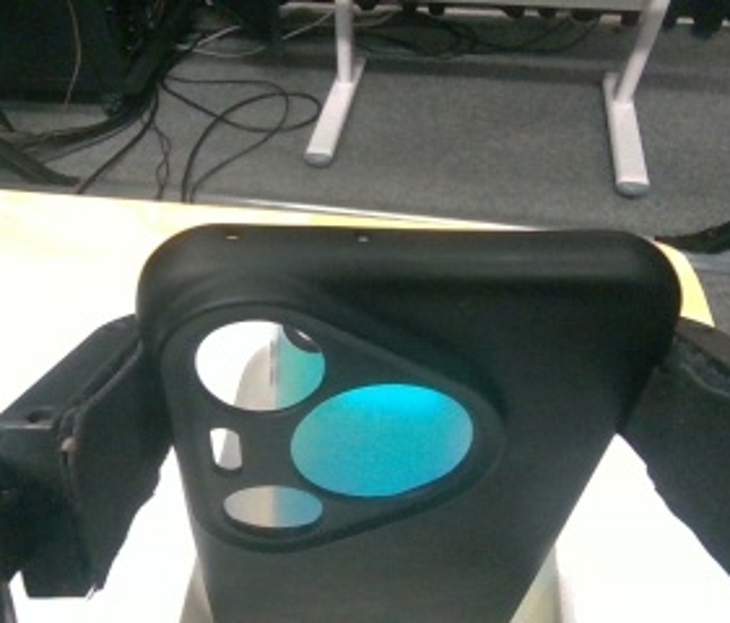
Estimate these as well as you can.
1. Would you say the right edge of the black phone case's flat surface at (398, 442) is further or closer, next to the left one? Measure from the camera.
further
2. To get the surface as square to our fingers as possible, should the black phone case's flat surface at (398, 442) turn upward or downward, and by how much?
turn it 14 degrees up
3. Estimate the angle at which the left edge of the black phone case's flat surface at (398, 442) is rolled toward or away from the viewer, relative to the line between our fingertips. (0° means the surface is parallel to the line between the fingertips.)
2 degrees toward
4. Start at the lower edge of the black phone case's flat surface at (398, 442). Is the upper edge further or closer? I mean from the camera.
closer
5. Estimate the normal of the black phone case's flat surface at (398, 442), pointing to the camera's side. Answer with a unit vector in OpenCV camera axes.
x=0.07, y=0.53, z=-0.85
